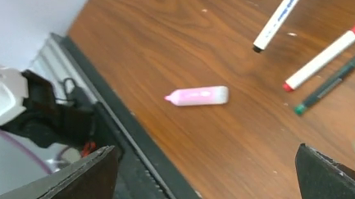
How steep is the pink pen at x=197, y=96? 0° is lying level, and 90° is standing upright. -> 0 degrees
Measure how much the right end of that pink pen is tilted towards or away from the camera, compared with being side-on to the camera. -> towards the camera by 35 degrees
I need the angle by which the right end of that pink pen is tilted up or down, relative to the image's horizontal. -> up by 4 degrees
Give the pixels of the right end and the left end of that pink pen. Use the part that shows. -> x=228, y=94 and x=165, y=98
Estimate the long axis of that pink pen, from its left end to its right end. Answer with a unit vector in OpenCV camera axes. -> x=0.79, y=-0.06, z=-0.61
